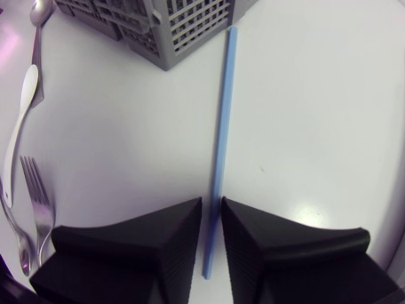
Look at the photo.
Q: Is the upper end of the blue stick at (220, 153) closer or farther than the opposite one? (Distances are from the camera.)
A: farther
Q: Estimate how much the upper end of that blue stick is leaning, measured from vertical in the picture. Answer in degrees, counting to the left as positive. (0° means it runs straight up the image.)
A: -6
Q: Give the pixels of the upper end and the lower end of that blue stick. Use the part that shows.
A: (233, 26) and (206, 278)
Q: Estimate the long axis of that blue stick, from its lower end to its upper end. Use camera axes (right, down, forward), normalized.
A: x=0.12, y=-0.98, z=0.18
